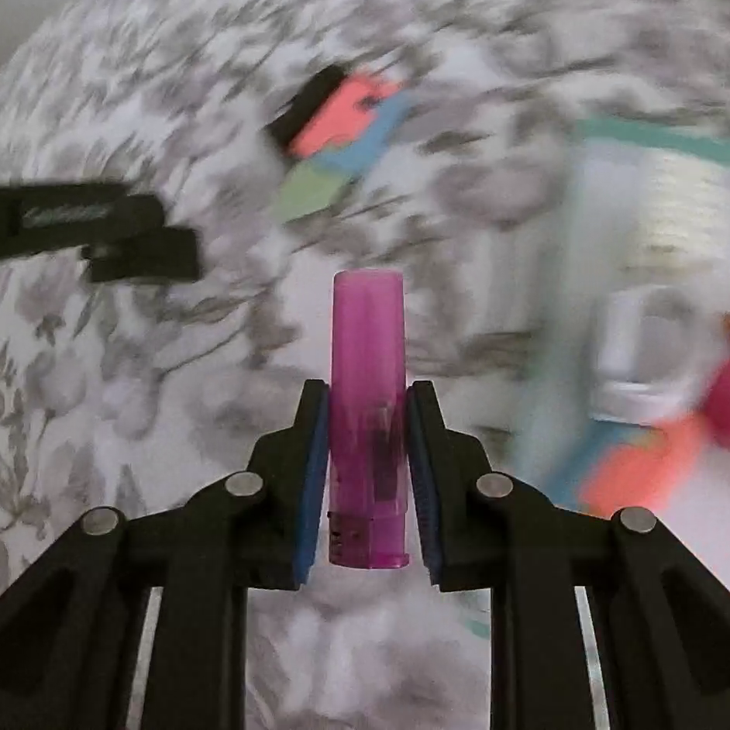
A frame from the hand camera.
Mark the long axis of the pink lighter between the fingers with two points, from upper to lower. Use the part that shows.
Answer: column 369, row 270 and column 365, row 568
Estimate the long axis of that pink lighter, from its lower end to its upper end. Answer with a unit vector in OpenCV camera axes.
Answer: [0.01, -0.98, 0.19]
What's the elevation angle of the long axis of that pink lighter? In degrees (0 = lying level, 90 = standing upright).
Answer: 5 degrees.
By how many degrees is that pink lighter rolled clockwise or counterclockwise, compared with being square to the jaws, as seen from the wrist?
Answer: 1 degree clockwise.
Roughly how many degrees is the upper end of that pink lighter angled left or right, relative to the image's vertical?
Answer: 1 degree right.
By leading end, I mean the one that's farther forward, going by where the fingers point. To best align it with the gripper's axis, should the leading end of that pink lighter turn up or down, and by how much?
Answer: Turn it 53 degrees down.
